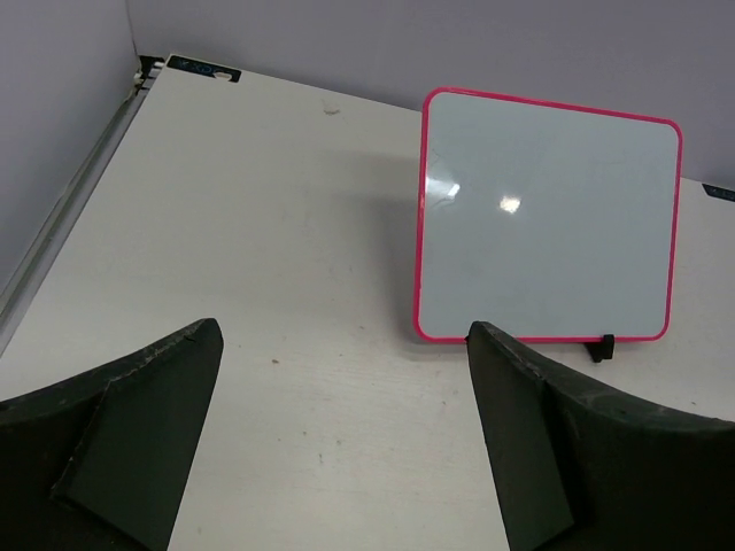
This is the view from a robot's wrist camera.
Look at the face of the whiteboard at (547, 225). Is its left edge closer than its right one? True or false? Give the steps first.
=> Normal (right, down, forward): (0.21, 0.04, -0.98)
Result: True.
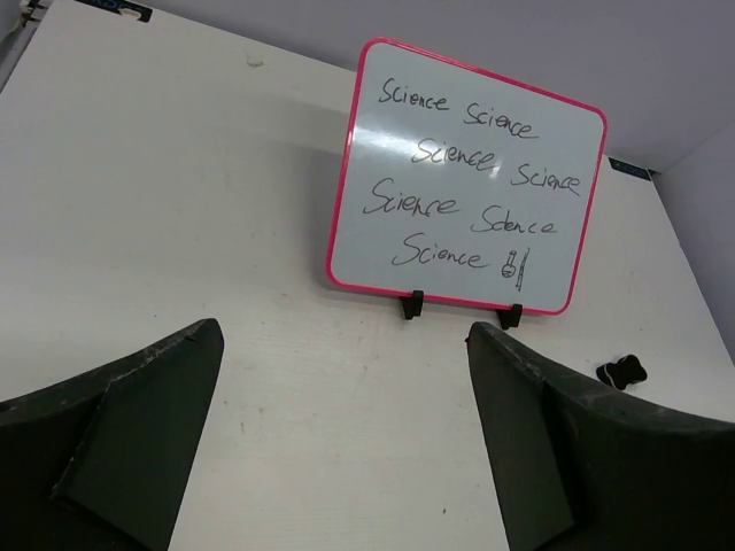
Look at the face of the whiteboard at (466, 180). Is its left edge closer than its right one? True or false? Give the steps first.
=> Normal (right, down, forward): (0.32, 0.14, -0.94)
Result: True.
